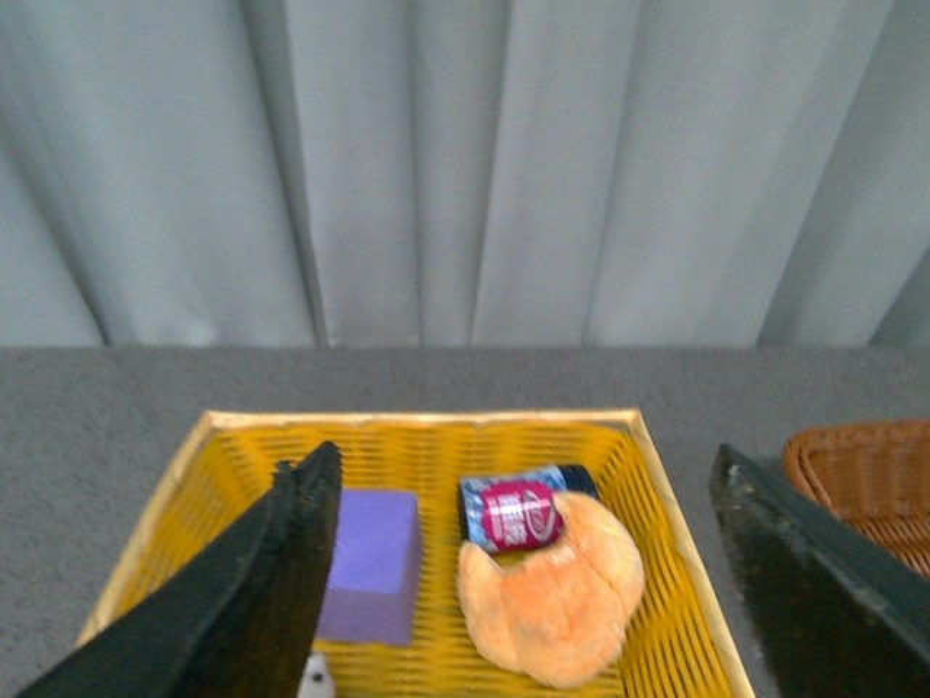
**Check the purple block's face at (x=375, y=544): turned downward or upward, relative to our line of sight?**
Up

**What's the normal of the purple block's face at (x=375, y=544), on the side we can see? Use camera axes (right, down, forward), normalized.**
[0.02, -0.76, -0.65]

